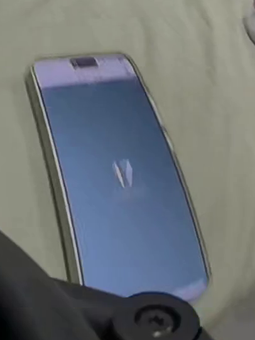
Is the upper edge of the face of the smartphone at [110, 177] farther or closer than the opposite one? Farther.
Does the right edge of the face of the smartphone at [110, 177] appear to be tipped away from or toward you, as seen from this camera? Away.
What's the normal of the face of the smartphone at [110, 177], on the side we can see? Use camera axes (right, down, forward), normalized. x=0.51, y=-0.39, z=-0.76
